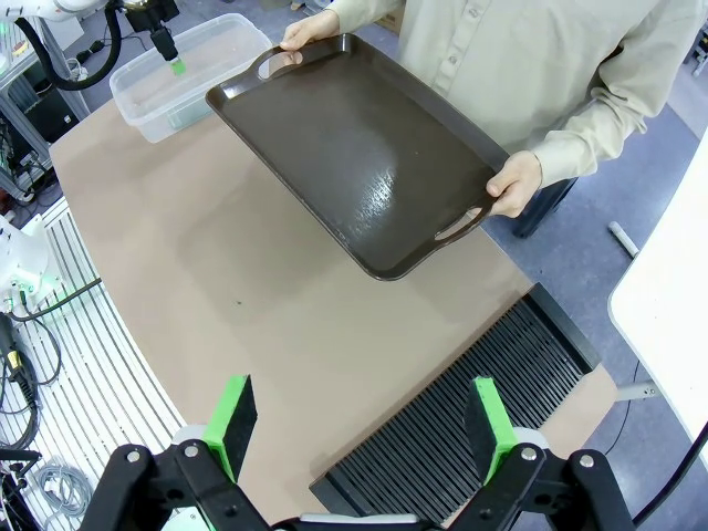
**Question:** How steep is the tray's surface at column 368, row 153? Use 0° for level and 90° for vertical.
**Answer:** 7 degrees

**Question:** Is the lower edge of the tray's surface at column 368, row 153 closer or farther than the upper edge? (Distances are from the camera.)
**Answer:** closer

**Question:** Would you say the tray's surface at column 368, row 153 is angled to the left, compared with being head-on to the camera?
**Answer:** no

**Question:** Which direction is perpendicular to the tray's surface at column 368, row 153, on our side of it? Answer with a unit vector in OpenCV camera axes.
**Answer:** [0.11, -0.42, -0.90]

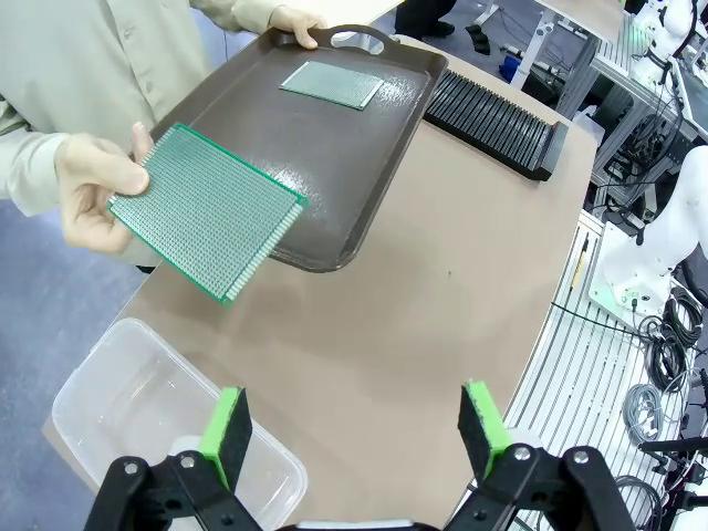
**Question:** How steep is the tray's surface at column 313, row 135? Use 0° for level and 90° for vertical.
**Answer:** 6 degrees

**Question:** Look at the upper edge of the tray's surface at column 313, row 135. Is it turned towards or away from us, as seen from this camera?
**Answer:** away

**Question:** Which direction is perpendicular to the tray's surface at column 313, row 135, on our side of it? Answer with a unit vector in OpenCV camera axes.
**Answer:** [0.01, -0.49, -0.87]

